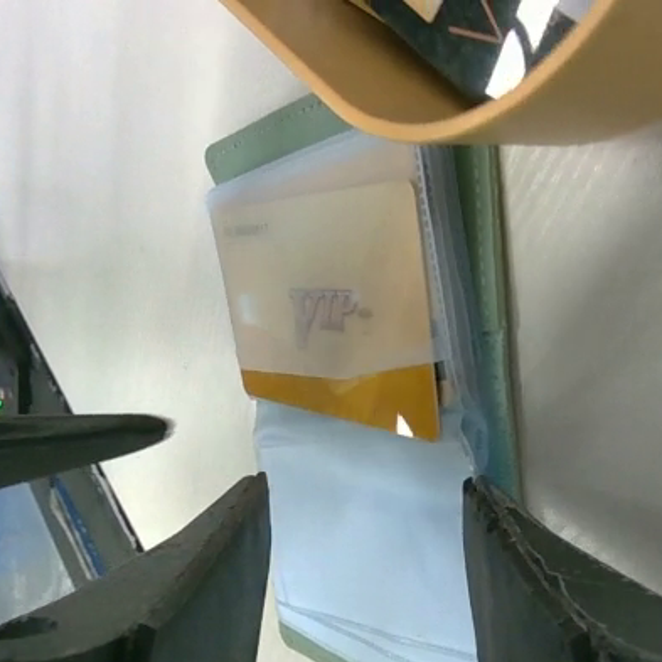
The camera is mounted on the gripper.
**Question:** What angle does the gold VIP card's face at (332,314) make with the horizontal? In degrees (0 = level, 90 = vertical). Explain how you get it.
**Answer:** Normal (right, down, forward): [-0.80, 0.13, -0.59]
Up: [-0.81, 0.12, -0.58]
Result: 1 deg

